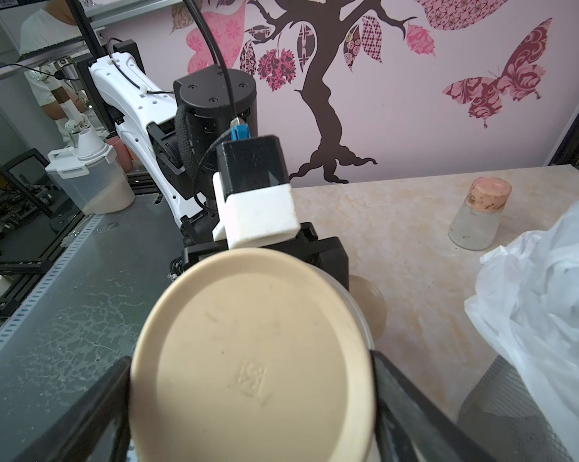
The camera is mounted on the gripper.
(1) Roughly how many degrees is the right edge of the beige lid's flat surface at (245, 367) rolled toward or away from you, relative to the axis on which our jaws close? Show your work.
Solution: Normal (right, down, forward): x=0.03, y=-0.34, z=-0.94
Line between the fingertips: x=0.99, y=0.01, z=0.14
Result: Toward me by 6 deg
